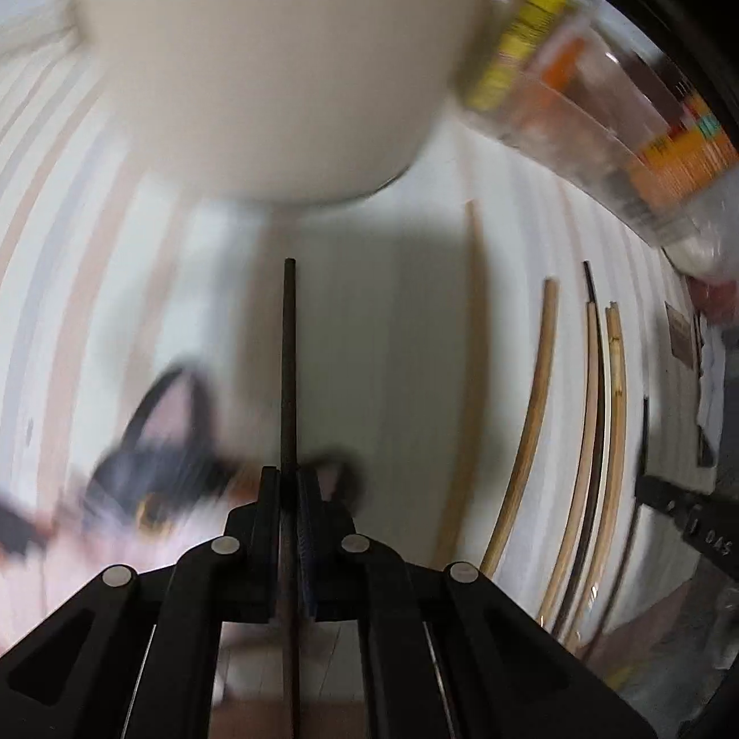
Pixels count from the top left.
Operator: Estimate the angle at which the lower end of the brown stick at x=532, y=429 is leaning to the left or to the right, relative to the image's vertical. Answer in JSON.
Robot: {"direction": "left", "degrees": 13}
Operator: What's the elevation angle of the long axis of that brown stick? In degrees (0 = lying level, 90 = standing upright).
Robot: 0°
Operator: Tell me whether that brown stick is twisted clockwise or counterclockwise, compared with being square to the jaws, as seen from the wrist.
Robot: CW
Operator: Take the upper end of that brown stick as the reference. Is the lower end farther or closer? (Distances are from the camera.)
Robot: Closer
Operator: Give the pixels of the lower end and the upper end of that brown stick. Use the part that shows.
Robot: x=483, y=575 and x=550, y=278
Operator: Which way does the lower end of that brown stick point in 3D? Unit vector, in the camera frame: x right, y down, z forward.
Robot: x=-0.29, y=0.93, z=-0.23
